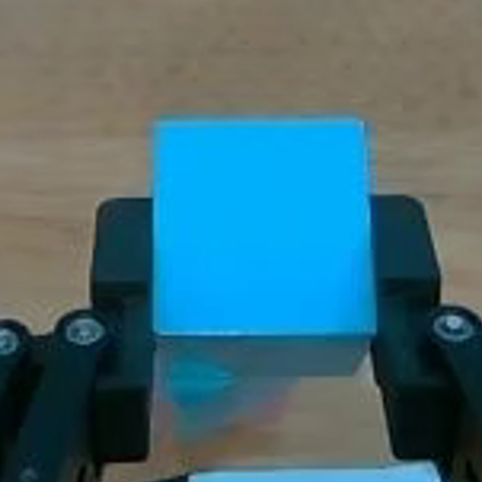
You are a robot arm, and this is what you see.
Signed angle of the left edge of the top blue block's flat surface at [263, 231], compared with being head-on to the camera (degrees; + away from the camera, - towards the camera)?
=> -1
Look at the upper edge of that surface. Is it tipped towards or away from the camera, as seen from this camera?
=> away
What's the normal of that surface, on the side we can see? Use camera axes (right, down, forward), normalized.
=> [0.01, -0.37, -0.93]
